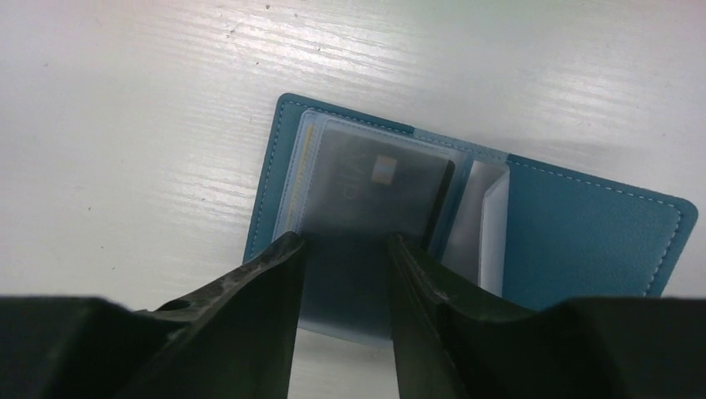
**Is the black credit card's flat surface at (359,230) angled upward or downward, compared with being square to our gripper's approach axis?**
Up.

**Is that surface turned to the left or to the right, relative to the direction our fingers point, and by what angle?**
Left by 4°.

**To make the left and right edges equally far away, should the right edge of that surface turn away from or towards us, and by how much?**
Turn it away from us by 2°.

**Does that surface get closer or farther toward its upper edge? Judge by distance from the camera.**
Closer.

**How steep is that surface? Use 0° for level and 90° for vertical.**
2°.

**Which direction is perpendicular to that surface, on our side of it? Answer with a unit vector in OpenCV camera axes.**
x=-0.04, y=0.24, z=-0.97

